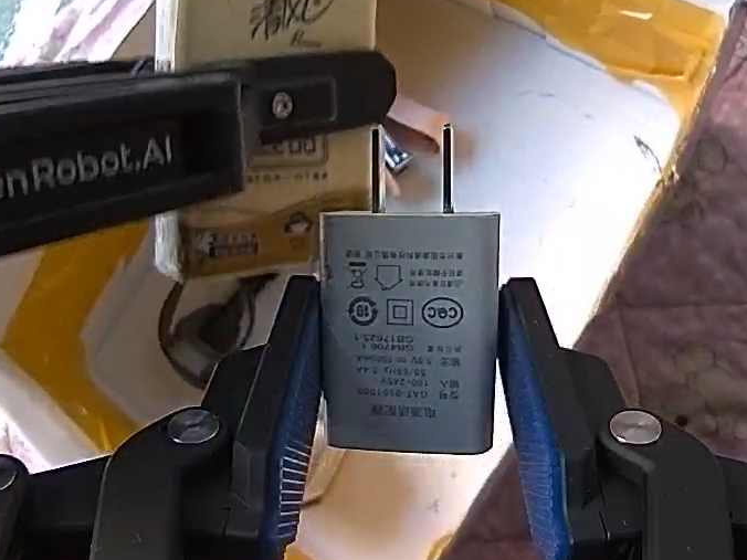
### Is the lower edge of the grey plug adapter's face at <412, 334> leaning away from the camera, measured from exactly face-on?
yes

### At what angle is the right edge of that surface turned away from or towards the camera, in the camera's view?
3 degrees towards

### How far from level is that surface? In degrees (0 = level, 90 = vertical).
20 degrees

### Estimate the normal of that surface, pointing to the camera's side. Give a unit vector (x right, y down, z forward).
[-0.11, 0.15, -0.98]

